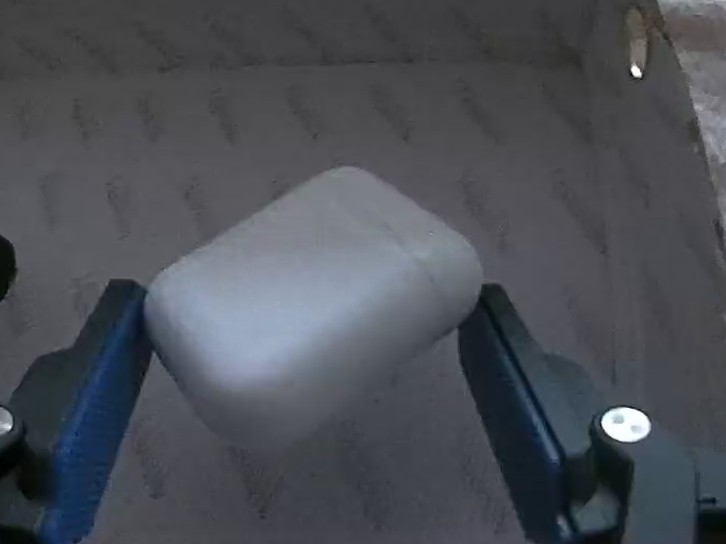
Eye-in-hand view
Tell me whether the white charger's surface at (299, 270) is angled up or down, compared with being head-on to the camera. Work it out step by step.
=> Normal (right, down, forward): [-0.09, -0.67, -0.74]
Result: up
